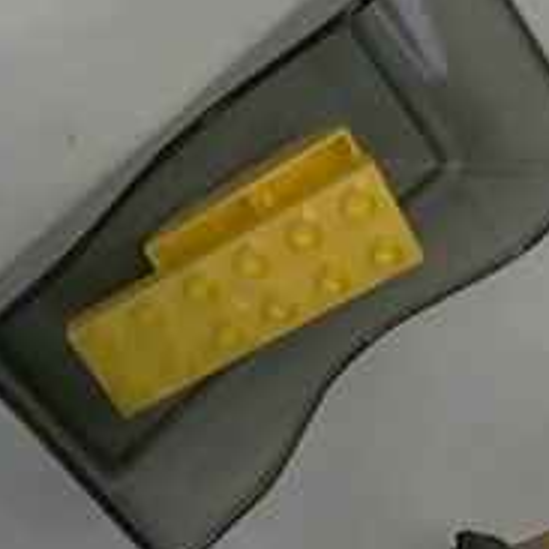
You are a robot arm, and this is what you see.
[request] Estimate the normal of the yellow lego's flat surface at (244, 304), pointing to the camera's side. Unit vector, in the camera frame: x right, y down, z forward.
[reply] (0.07, 0.27, -0.96)
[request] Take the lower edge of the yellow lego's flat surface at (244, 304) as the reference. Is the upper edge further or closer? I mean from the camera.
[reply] closer
